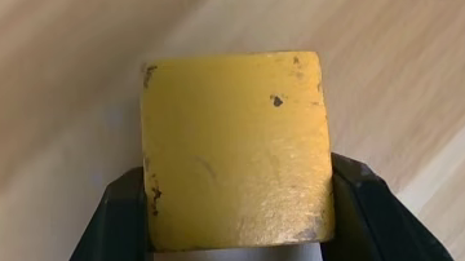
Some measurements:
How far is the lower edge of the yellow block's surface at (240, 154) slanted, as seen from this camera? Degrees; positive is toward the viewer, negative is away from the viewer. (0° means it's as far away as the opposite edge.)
7
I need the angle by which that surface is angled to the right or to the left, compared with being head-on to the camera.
5° right
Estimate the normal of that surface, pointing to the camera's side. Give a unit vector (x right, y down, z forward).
(0.06, -0.17, -0.98)
